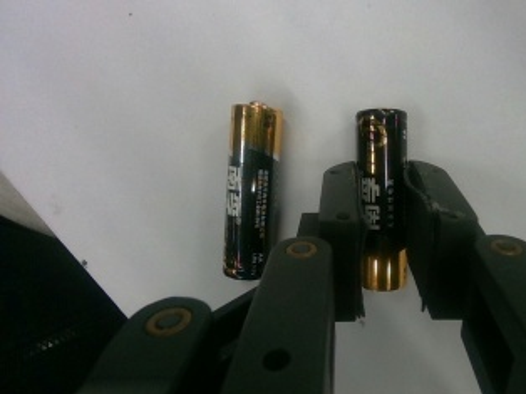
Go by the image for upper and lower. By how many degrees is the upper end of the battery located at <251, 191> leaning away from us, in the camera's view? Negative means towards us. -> -4
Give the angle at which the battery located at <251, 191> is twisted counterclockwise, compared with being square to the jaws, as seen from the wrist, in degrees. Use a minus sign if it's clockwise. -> -6
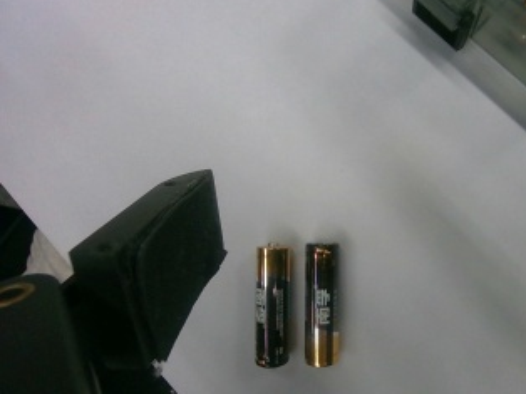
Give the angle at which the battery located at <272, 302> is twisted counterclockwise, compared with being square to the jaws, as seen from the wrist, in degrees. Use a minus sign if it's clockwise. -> 0
